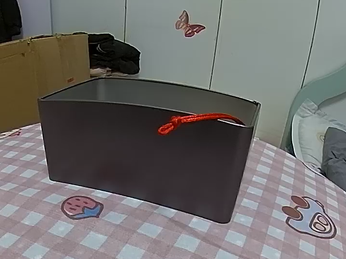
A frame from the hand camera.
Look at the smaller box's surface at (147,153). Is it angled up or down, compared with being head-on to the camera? Down.
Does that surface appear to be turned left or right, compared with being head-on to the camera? Left.
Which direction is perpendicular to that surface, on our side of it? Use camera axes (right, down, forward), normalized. x=-0.29, y=0.28, z=-0.91
